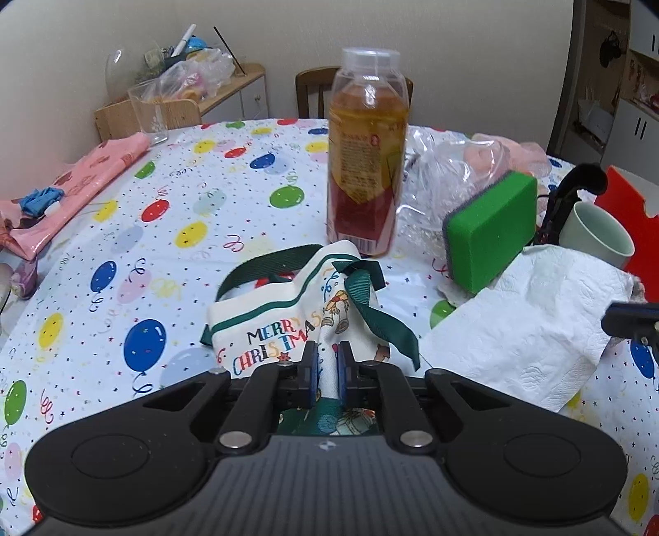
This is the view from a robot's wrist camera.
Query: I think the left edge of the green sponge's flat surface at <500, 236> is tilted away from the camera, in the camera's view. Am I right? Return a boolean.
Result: False
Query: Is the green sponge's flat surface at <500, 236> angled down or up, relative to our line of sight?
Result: Down.
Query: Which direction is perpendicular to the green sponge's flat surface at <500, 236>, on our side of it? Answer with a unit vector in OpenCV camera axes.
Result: x=0.45, y=0.42, z=-0.79
